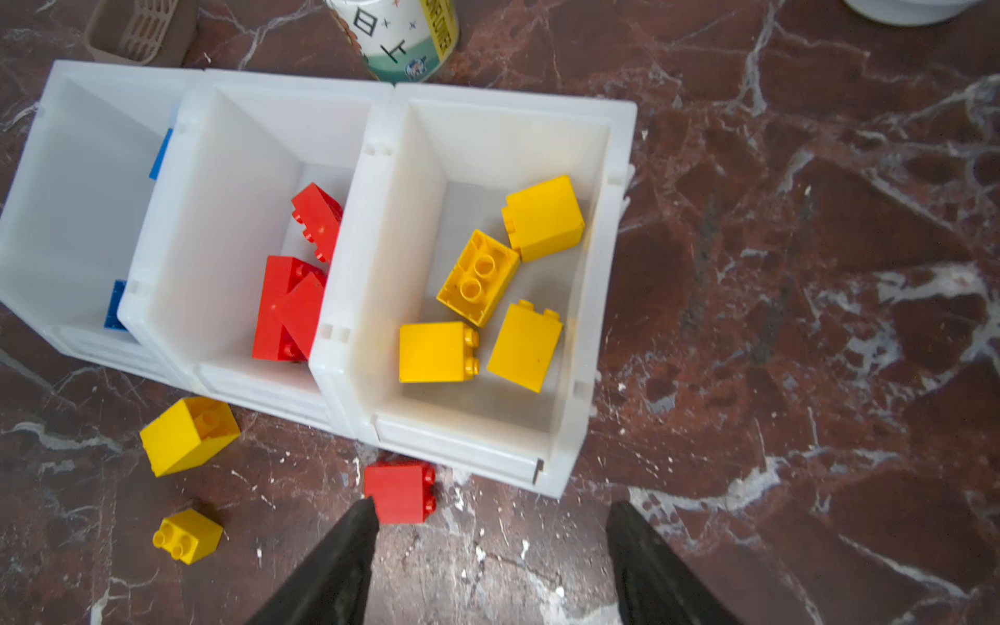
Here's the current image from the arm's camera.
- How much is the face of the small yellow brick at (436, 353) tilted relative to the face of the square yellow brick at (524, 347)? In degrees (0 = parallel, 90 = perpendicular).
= 1°
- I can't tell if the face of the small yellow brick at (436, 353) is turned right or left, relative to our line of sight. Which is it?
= left
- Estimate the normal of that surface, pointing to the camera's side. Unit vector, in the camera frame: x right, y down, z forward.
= (-0.13, -0.13, -0.98)
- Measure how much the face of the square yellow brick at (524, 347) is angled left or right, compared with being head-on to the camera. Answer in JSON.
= {"direction": "left", "degrees": 4}
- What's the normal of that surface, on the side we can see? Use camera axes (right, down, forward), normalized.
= (-0.14, -0.14, -0.98)
